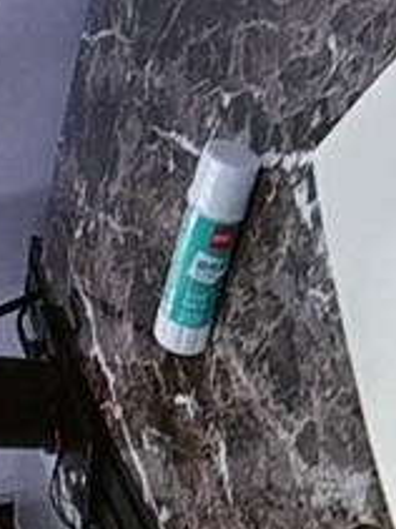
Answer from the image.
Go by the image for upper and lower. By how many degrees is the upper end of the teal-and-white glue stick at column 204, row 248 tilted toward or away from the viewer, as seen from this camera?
Toward by 29°.
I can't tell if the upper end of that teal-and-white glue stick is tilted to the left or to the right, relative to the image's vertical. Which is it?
Right.
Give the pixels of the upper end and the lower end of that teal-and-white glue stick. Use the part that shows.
column 236, row 143 and column 177, row 354
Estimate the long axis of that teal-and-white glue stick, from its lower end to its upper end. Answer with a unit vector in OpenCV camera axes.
[0.25, -0.83, -0.50]
